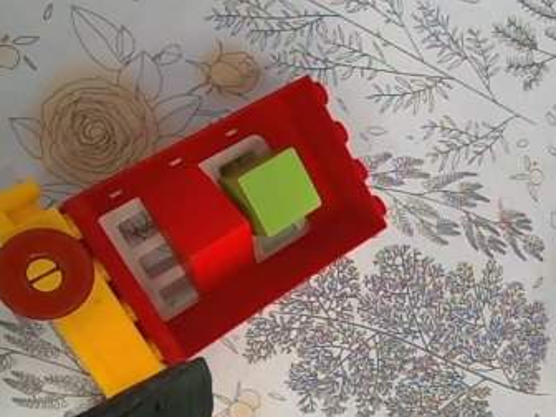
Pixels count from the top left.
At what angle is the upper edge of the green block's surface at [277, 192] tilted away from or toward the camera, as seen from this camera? 1 degree away from the camera
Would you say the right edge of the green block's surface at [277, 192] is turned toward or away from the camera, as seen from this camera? away from the camera
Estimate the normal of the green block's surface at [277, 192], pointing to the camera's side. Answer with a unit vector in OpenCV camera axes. x=0.30, y=0.00, z=-0.96
